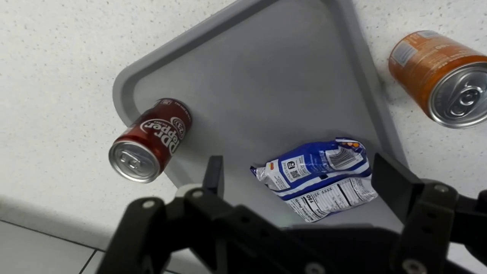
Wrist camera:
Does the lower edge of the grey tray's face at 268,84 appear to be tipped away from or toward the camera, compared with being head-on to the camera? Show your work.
Normal (right, down, forward): [-0.16, 0.50, -0.85]
Result: away from the camera
